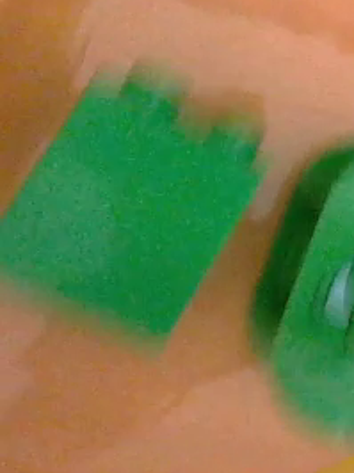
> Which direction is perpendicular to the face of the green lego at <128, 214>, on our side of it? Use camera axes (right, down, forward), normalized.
[-0.01, 0.12, -0.99]
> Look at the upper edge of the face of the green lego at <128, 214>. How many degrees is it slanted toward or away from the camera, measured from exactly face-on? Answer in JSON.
{"direction": "toward", "degrees": 6}
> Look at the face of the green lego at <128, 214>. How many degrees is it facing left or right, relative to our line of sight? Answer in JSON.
{"direction": "left", "degrees": 4}
